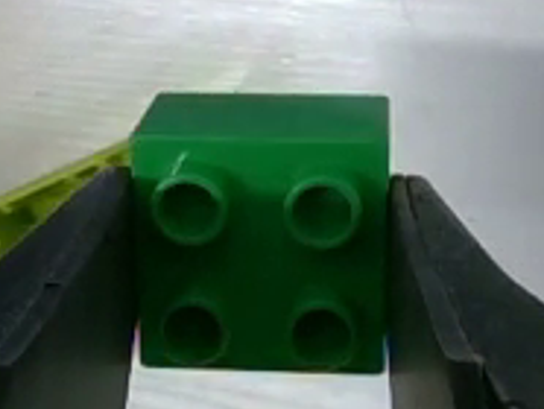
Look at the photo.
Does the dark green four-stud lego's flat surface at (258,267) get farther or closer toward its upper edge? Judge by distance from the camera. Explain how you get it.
Normal (right, down, forward): x=-0.12, y=0.31, z=-0.94
Result: Closer.

